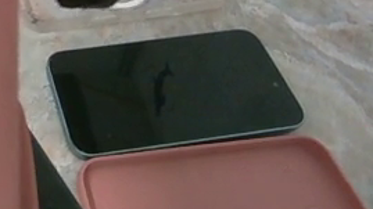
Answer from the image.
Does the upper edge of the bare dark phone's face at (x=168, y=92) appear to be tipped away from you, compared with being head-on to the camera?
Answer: yes
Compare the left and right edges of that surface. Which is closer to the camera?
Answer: left
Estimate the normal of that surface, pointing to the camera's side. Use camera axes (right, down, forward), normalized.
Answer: (0.32, -0.47, -0.82)
